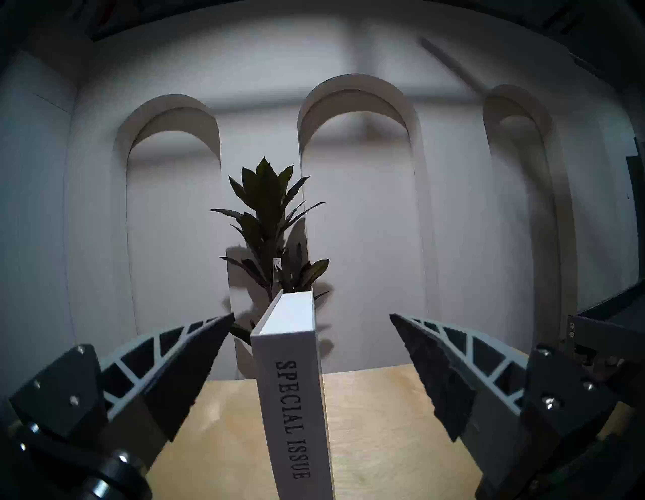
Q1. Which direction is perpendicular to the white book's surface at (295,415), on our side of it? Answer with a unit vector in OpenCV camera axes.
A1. (0.01, 0.00, -1.00)

